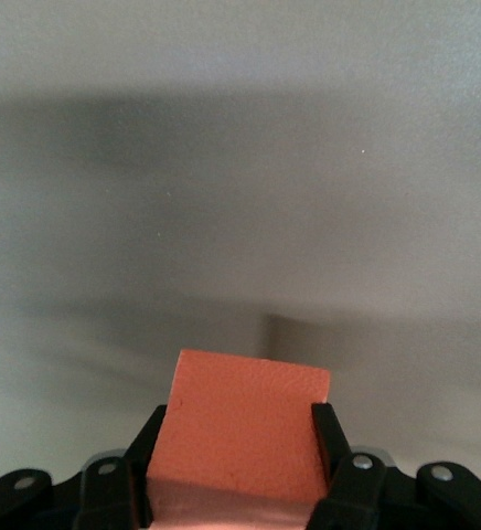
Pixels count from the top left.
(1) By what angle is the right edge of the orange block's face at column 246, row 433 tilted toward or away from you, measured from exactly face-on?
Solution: away by 4°
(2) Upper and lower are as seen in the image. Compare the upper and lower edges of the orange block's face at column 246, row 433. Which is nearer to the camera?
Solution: lower
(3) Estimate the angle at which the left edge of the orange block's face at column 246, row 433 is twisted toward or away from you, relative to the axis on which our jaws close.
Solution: toward by 6°
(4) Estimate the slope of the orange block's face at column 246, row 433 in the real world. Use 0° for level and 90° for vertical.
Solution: 78°
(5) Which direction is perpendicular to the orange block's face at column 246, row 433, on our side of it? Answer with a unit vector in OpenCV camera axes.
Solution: (0.06, -0.83, -0.56)
